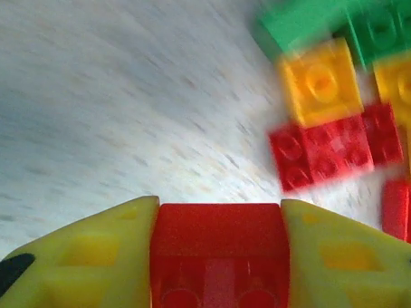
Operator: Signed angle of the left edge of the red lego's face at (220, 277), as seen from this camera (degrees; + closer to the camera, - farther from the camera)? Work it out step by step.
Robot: Normal (right, down, forward): x=-0.04, y=0.17, z=-0.99
Result: 0
